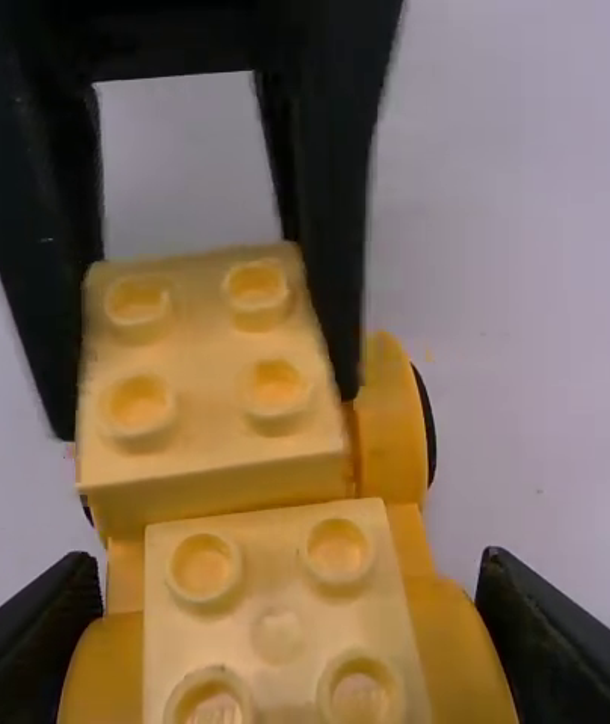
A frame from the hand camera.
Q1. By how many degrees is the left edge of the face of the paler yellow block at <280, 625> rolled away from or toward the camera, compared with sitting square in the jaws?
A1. toward by 1°

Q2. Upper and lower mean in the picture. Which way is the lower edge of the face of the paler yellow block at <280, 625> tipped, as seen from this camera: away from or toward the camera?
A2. toward

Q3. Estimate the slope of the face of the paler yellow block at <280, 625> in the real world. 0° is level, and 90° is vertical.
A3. 2°

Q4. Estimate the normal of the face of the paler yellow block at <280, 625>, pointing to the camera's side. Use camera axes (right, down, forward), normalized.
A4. (0.03, -0.57, -0.82)

